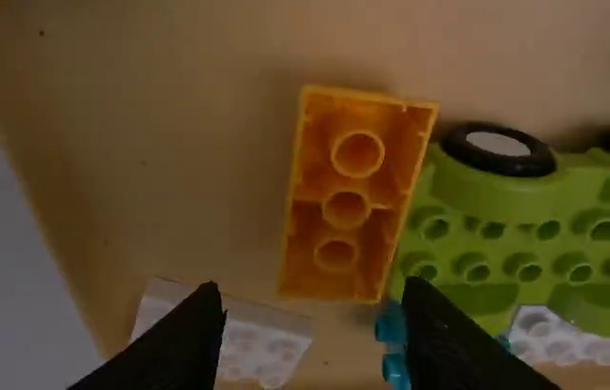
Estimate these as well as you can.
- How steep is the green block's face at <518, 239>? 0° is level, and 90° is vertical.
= 2°
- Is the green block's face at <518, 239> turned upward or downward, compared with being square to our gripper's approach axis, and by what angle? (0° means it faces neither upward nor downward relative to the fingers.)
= 1° down
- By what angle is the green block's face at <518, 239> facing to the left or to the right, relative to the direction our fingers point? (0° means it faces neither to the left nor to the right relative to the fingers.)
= 2° right
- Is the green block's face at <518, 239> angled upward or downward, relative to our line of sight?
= down
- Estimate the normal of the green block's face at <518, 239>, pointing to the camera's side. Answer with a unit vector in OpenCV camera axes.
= [0.02, 0.53, -0.85]
